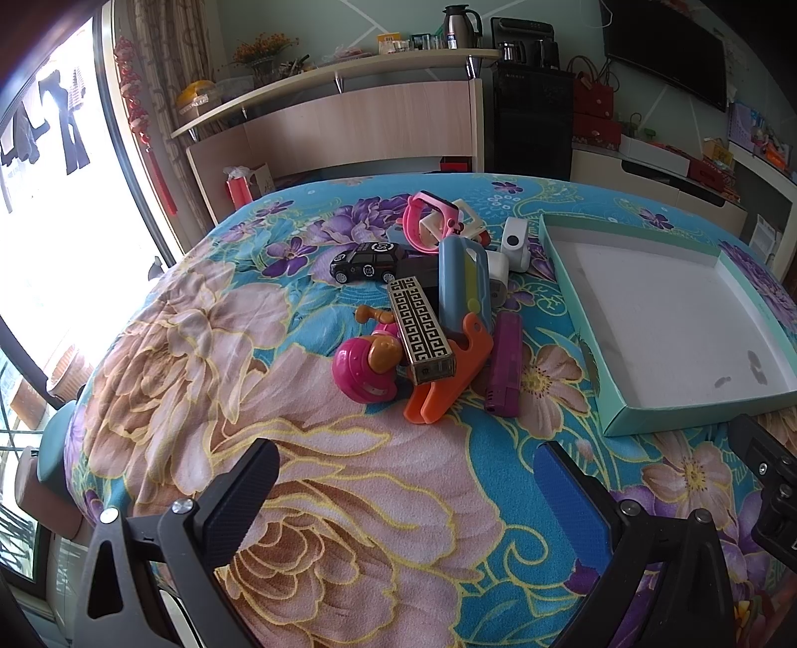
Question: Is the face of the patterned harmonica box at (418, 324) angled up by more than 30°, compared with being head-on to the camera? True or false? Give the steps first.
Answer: Normal (right, down, forward): x=-0.14, y=-0.79, z=-0.60
Result: true

